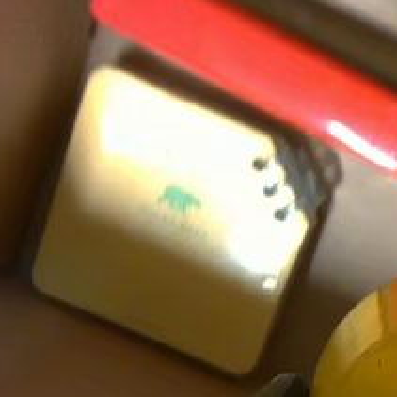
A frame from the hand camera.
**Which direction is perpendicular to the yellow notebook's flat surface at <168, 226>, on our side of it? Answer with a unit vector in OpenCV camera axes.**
[-0.43, 0.21, -0.88]

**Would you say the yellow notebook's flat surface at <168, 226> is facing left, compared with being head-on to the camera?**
yes

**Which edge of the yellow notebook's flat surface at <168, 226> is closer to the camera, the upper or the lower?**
upper

